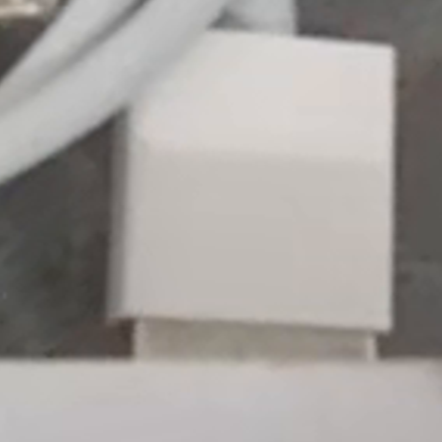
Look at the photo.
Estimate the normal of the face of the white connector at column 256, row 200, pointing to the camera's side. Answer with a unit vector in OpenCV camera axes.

x=0.09, y=-0.12, z=-0.99

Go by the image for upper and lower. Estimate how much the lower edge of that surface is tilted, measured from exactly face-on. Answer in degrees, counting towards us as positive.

7

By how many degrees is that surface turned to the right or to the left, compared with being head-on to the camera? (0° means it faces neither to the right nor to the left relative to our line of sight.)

right by 6°

